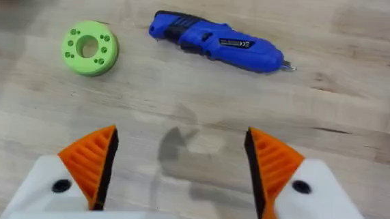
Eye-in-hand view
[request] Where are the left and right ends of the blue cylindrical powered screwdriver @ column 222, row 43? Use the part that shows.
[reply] column 152, row 18 and column 295, row 68
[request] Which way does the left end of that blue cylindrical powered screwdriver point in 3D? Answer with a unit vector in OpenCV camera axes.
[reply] x=-0.92, y=-0.37, z=0.09
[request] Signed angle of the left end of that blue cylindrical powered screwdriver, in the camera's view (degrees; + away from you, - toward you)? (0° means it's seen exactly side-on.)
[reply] 5
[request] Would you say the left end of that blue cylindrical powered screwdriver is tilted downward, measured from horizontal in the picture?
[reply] no
